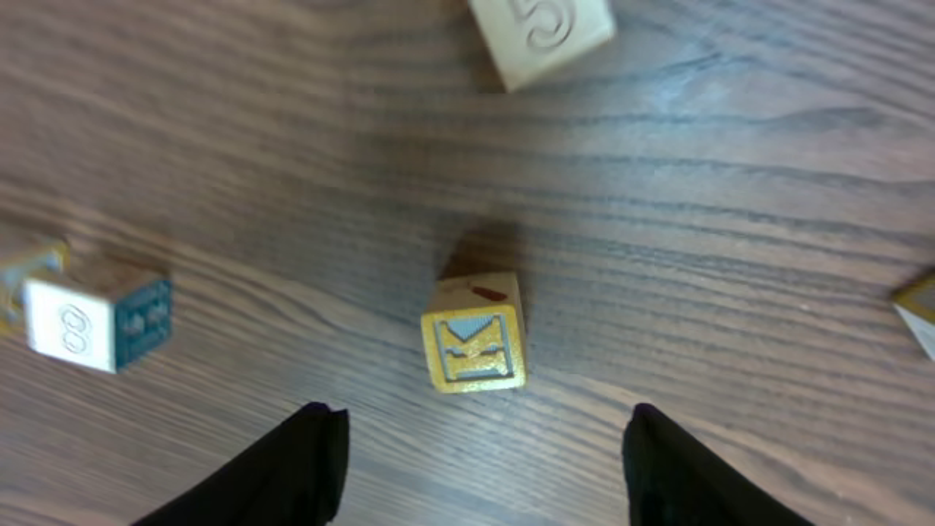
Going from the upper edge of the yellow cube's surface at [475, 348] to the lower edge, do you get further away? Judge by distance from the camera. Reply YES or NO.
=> YES
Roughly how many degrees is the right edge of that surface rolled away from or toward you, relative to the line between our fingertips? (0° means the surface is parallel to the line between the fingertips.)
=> 7 deg toward.
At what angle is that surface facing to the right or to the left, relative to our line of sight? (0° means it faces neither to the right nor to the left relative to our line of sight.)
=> 7 deg left.
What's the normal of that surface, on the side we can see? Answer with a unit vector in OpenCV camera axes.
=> [-0.12, 0.29, -0.95]
